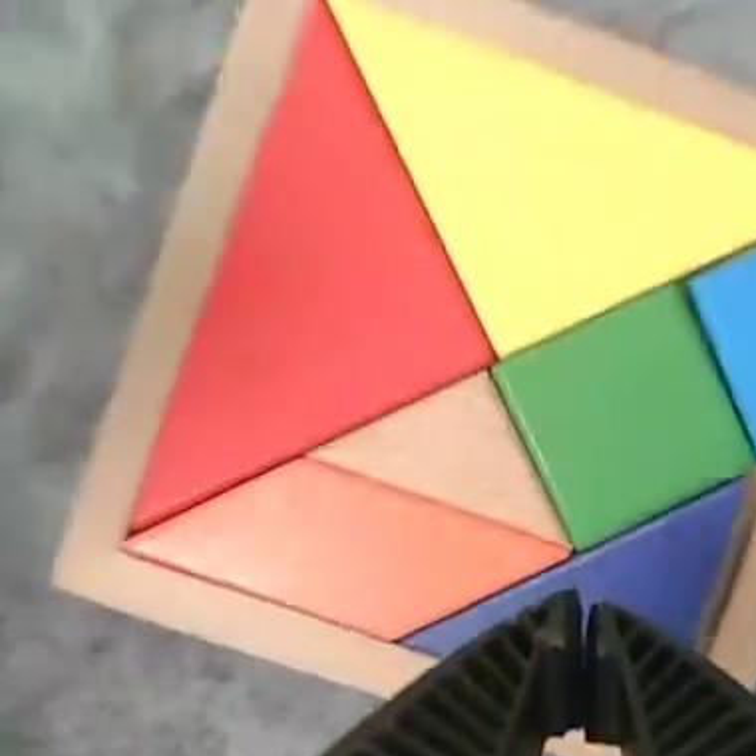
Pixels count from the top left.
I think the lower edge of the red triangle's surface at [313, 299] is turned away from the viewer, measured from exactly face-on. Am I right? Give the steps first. Normal (right, down, forward): [-0.30, -0.10, -0.95]
Result: No
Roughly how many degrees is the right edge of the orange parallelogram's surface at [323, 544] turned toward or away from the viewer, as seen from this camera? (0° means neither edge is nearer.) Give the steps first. Normal (right, down, forward): [-0.26, -0.11, -0.96]
Result: Toward the viewer by 18°
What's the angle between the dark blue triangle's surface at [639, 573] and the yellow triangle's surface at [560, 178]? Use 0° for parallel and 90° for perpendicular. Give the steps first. Normal (right, down, forward): [-0.25, -0.07, -0.97]
Other normal: [-0.25, -0.10, -0.96]
Result: 2°
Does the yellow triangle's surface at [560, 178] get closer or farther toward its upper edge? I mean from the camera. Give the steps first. Normal (right, down, forward): [-0.25, -0.10, -0.96]
Result: Farther
